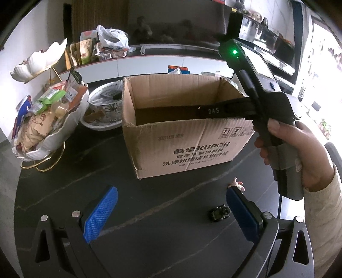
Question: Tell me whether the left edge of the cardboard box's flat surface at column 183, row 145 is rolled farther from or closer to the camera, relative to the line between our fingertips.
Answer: closer

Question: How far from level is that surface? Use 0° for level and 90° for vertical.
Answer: 87 deg

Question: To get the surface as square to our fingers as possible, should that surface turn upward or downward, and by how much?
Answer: turn it 40 deg up

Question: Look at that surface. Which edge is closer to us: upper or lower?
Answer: upper

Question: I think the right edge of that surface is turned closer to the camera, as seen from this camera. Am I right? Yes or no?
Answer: no

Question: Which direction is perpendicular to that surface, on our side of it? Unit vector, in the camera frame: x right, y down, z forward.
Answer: (0.23, 0.76, -0.60)

